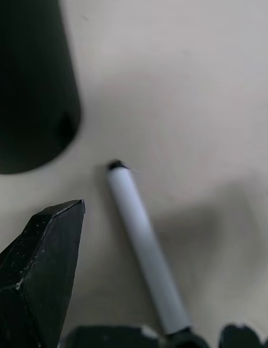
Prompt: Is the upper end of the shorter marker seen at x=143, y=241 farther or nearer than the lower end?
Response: farther

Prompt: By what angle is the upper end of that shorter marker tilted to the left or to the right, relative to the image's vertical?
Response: left by 21°

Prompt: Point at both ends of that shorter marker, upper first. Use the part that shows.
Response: x=113, y=161 and x=178, y=331

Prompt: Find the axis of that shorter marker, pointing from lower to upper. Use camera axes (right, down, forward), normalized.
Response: (-0.34, -0.85, 0.41)

